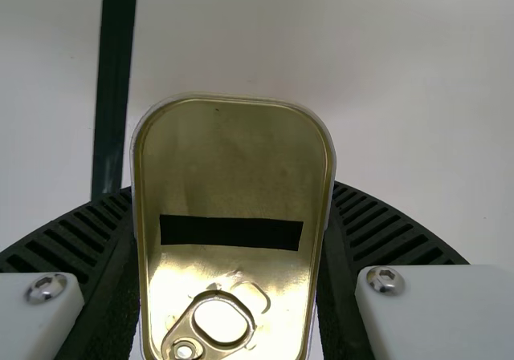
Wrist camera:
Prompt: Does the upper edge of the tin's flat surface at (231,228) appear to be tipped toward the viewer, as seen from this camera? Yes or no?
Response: Yes.

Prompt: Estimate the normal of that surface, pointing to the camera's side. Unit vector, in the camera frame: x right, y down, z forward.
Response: [0.05, 0.19, -0.98]

